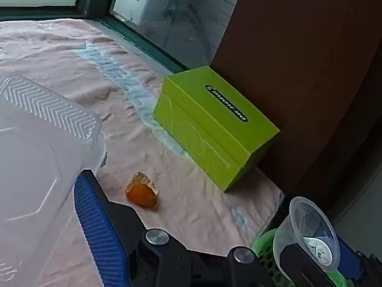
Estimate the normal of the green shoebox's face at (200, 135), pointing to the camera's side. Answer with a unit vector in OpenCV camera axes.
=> x=-0.60, y=0.26, z=-0.76
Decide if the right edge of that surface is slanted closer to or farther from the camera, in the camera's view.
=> Closer to the camera.
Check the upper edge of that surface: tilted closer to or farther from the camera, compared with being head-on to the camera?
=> Closer to the camera.
